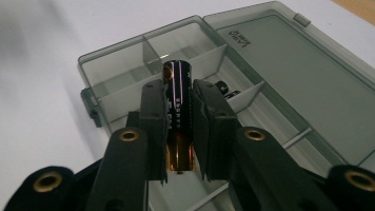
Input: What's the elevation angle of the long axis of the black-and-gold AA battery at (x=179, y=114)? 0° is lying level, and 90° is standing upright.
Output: 14 deg
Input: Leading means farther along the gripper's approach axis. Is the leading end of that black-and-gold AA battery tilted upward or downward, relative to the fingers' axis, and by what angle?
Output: Up by 51 deg
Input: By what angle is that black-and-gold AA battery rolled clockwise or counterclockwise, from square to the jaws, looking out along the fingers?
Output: CCW by 3 deg
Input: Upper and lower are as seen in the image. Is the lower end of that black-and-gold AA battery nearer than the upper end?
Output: Yes
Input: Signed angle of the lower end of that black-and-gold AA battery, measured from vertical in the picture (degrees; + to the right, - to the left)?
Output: 4
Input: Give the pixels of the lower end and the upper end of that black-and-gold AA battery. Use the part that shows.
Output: (x=183, y=172) and (x=175, y=60)
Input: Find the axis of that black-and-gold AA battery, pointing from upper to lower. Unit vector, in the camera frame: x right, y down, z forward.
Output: [0.07, 0.96, -0.26]
